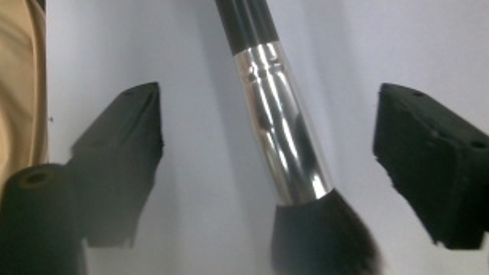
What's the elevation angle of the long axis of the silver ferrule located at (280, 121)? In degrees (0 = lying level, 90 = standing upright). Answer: 2 degrees
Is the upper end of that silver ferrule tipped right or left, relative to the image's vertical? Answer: Left
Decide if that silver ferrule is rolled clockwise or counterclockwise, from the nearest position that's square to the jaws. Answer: Counterclockwise
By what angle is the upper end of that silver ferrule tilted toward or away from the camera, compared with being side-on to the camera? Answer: Away by 2 degrees
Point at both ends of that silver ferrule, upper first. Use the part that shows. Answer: (256, 46) and (306, 202)
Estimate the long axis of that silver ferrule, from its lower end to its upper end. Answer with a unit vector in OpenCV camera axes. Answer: [-0.29, -0.96, 0.02]
